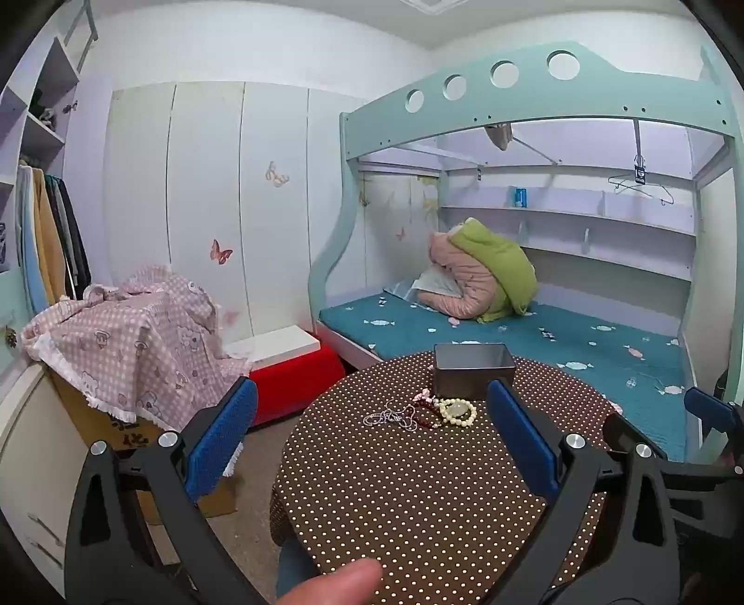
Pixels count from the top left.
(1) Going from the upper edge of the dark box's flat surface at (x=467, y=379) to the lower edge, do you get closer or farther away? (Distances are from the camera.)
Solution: farther away
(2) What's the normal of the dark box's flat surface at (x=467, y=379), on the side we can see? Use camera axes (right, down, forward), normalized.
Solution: (-0.16, 0.29, -0.94)
